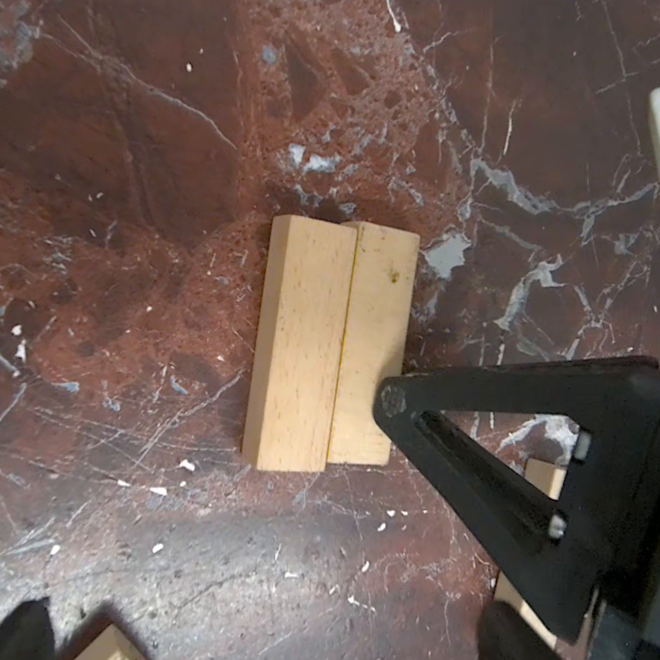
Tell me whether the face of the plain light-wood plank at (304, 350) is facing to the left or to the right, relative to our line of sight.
to the right
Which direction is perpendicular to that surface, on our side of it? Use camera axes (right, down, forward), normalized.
x=0.47, y=0.10, z=-0.88
